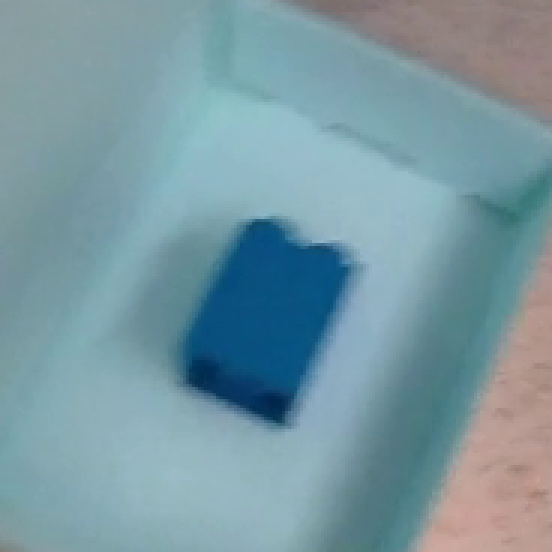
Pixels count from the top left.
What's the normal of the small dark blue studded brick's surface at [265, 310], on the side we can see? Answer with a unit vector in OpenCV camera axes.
(0.08, -0.38, -0.92)

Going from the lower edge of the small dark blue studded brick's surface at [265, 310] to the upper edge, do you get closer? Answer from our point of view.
no

